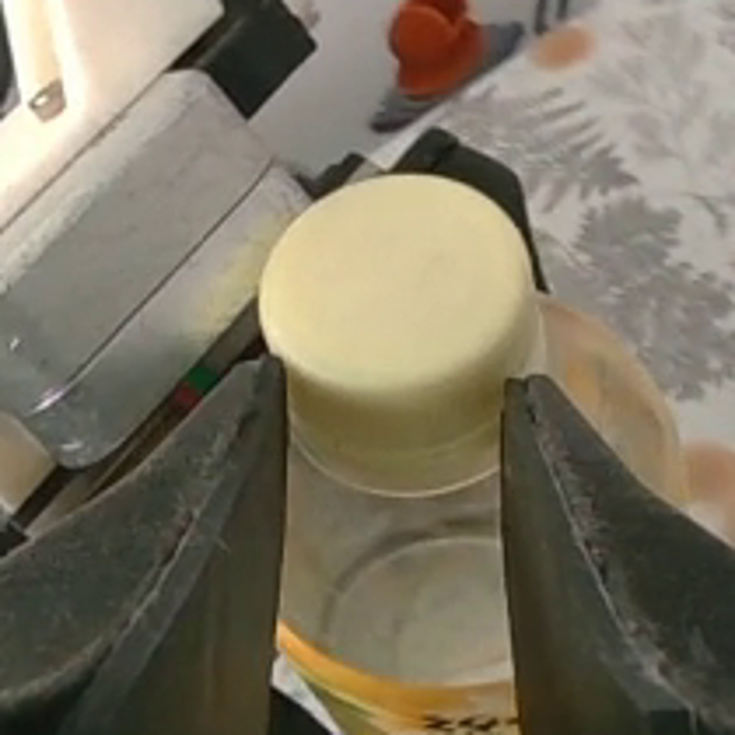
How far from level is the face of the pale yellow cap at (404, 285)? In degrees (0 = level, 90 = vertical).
16 deg

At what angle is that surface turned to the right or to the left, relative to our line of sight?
9 deg left

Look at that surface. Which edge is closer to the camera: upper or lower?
lower

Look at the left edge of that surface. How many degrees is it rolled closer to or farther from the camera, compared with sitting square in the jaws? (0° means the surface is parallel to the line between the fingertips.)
7 deg farther

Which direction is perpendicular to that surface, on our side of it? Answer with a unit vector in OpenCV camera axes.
(-0.15, -0.50, -0.85)

